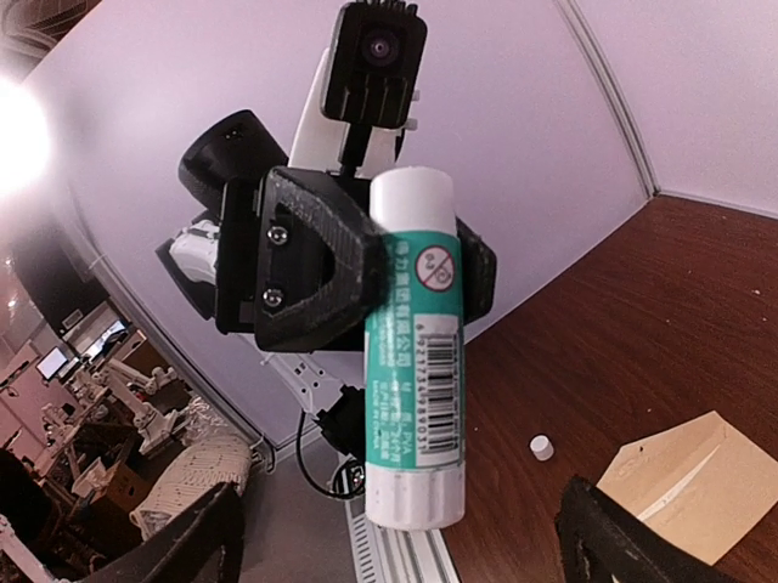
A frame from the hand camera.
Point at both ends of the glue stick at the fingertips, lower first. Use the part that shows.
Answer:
(409, 530) and (423, 168)
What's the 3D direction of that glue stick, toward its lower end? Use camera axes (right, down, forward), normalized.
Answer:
(-0.04, 0.98, -0.19)
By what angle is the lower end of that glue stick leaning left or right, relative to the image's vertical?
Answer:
left by 2 deg
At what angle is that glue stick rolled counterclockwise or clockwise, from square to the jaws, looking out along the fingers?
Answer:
clockwise by 4 deg
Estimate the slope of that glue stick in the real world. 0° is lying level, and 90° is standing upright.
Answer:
41 deg
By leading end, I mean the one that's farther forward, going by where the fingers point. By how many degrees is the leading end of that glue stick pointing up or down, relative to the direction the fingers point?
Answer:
up by 55 deg
